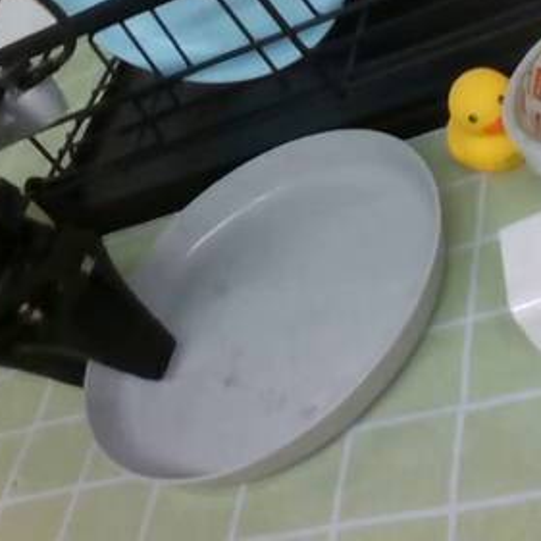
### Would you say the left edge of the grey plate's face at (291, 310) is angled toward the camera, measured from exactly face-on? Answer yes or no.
No

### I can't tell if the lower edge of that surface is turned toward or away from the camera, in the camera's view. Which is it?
Toward

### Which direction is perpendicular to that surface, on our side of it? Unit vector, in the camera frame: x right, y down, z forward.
x=-0.57, y=-0.55, z=-0.61

